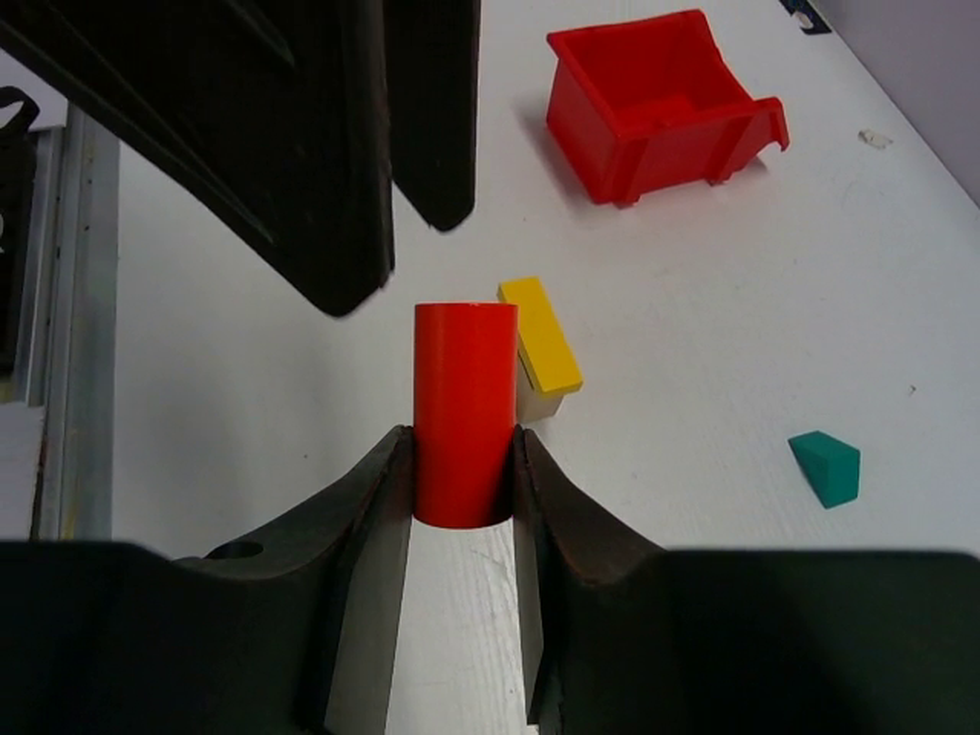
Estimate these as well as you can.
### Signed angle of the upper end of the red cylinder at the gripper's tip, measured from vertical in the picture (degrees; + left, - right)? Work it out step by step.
Ends: upper (469, 303); lower (458, 527)
Result: -3

